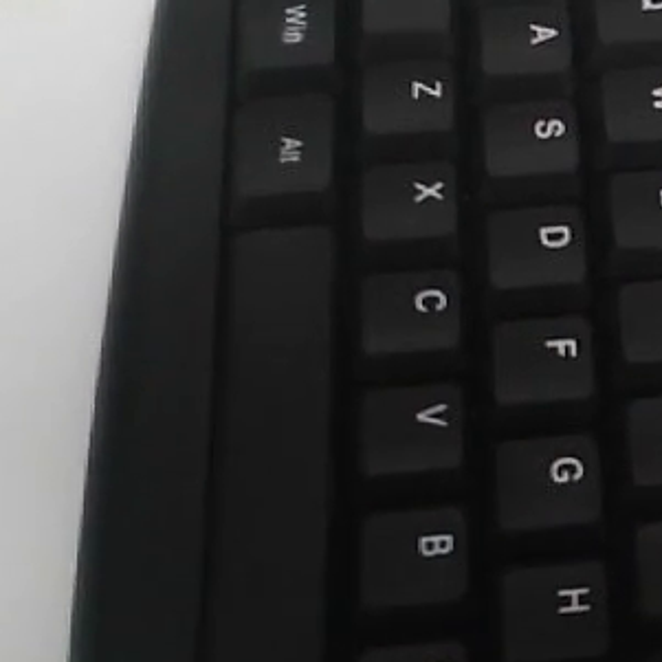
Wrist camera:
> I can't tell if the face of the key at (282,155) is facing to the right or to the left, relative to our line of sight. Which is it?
left
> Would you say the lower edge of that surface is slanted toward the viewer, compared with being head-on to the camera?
yes
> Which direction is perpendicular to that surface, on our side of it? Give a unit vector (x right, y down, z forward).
x=-0.37, y=-0.44, z=-0.82
